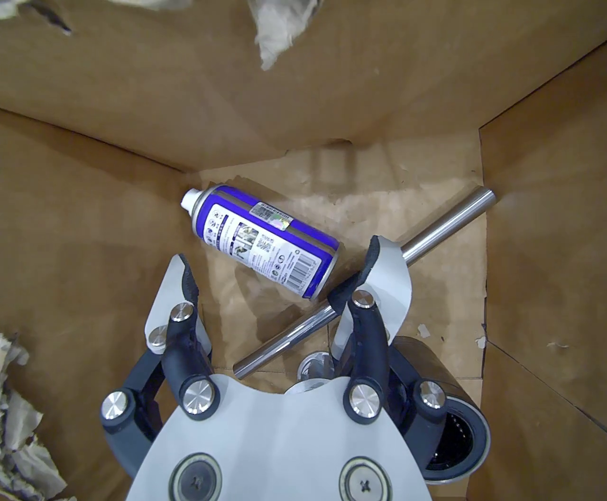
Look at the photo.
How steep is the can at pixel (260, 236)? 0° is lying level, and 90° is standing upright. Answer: 4 deg.
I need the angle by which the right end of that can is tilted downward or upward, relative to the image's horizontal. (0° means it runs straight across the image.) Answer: 30 deg down.
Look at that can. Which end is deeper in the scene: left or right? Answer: Left.
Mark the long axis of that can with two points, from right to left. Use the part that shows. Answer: (329, 276) and (185, 193)
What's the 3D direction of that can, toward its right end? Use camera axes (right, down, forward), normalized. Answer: (0.86, 0.49, -0.17)
